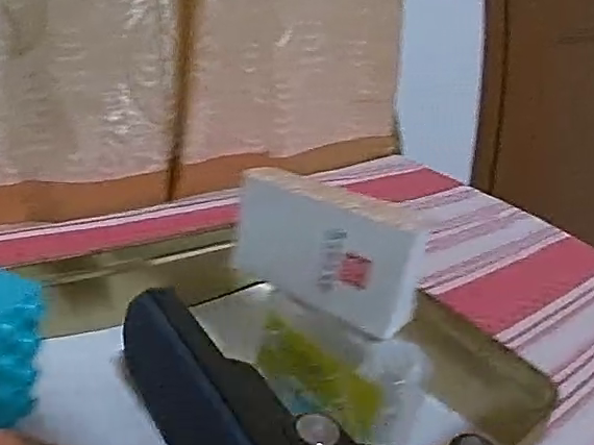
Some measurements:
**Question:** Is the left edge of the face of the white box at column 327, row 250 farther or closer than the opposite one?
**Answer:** farther

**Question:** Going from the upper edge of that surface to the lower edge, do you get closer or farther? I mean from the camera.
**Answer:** farther

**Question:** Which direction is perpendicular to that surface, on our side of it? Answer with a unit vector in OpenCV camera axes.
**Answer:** x=-0.48, y=0.23, z=-0.84

